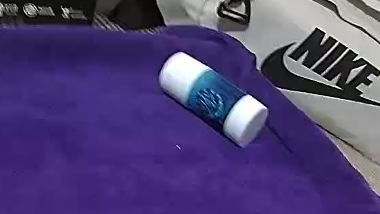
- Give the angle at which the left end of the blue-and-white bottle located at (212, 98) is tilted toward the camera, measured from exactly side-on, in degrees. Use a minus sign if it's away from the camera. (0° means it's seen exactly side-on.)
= -22
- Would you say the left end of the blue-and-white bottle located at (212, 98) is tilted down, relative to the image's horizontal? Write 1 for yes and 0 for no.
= 0
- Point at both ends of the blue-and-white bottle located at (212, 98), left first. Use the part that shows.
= (163, 65) and (258, 133)
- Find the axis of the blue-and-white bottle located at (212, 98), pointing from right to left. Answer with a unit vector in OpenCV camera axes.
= x=-0.75, y=-0.53, z=0.39
